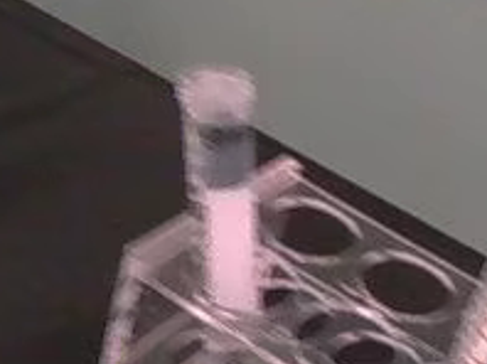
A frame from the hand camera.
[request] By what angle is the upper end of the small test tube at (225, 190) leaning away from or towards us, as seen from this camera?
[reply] Towards by 21°
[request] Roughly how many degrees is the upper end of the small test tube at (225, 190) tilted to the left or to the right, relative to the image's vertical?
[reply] Left by 5°
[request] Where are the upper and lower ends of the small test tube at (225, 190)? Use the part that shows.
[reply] (214, 68) and (236, 313)
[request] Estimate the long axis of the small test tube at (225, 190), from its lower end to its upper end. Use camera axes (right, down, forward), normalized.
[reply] x=-0.08, y=-0.93, z=-0.35
